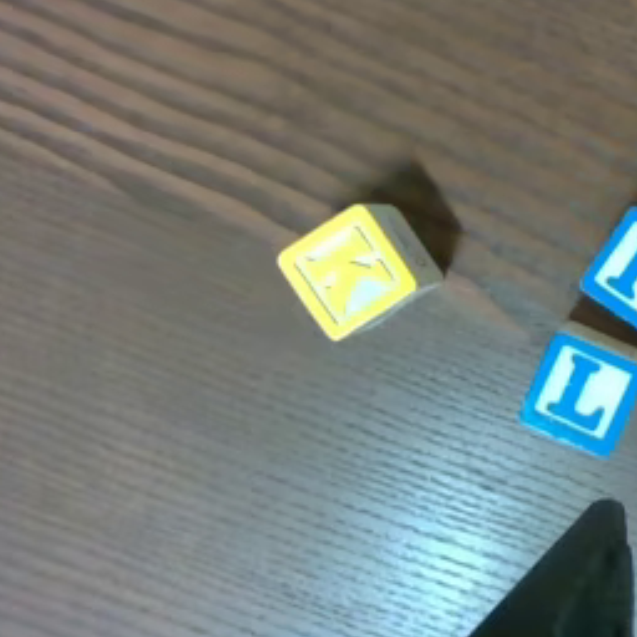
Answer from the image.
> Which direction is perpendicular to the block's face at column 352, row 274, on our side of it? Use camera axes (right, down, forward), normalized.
[-0.37, 0.10, -0.92]
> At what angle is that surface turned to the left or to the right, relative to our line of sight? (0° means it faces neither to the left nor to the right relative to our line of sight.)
Left by 20°.
